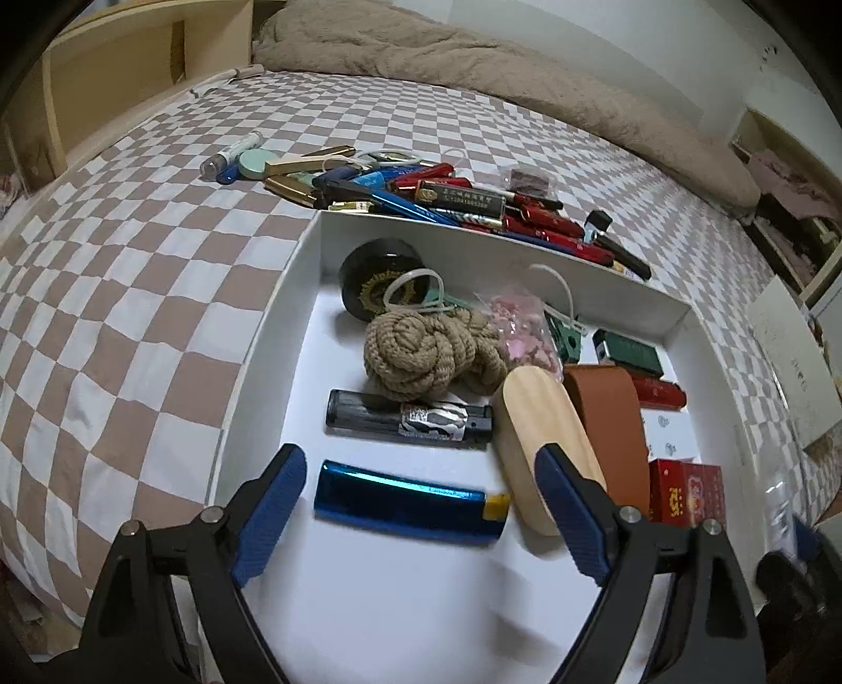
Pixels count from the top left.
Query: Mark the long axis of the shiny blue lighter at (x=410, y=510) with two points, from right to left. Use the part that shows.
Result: (x=506, y=525) and (x=316, y=485)
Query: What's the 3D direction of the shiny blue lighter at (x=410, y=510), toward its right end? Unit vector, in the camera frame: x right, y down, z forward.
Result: (0.97, 0.24, 0.02)
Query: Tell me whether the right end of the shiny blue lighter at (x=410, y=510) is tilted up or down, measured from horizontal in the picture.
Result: down
